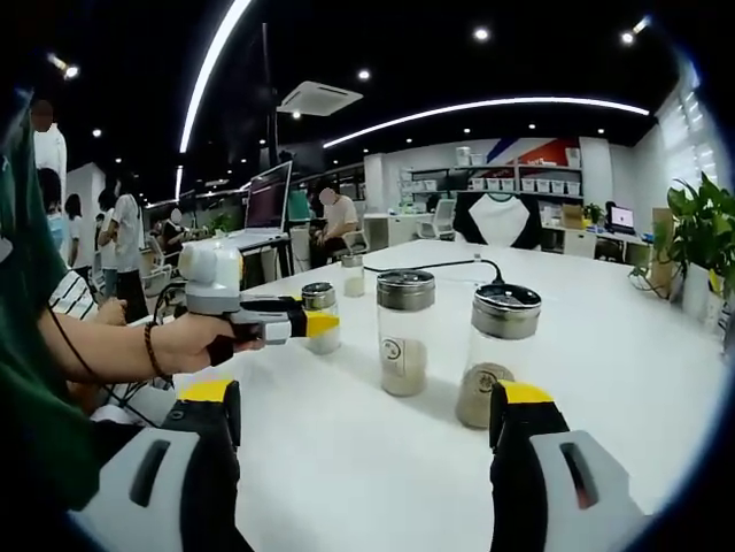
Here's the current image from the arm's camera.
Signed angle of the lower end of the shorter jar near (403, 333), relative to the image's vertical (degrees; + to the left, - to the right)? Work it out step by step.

Ends: lower (401, 396); upper (404, 270)
Result: 1

